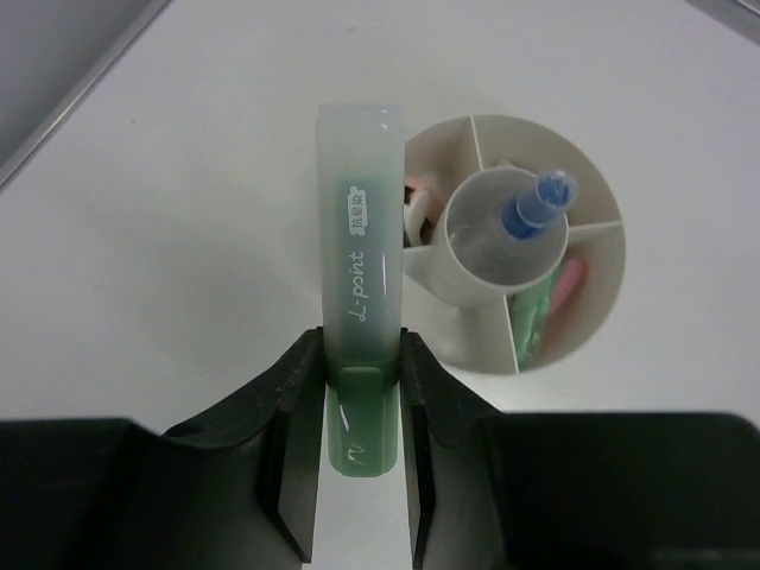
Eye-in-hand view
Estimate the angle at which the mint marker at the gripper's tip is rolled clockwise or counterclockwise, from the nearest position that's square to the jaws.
1 degree clockwise
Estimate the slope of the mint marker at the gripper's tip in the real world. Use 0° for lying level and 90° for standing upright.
26 degrees
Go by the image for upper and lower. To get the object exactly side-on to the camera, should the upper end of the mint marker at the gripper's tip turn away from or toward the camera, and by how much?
turn it 19 degrees away from the camera
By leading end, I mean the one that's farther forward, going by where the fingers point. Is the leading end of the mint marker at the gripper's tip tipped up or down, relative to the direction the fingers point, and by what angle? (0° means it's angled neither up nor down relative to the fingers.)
56 degrees up
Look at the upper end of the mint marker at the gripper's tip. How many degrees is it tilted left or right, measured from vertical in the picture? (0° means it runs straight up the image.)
0 degrees
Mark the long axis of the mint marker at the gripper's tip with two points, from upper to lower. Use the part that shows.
(363, 104) and (363, 476)
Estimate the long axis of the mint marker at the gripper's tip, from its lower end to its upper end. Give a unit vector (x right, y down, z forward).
(0.01, -0.96, -0.27)
